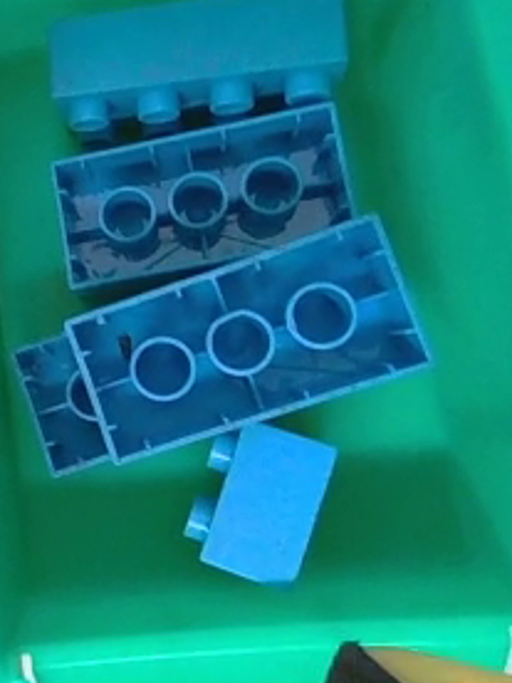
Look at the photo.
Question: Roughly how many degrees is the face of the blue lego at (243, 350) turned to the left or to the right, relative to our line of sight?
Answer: 4° right

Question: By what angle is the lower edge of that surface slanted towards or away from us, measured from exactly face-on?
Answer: 2° towards

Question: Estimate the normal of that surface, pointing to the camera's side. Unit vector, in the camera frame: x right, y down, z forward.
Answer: [0.08, -0.05, -1.00]

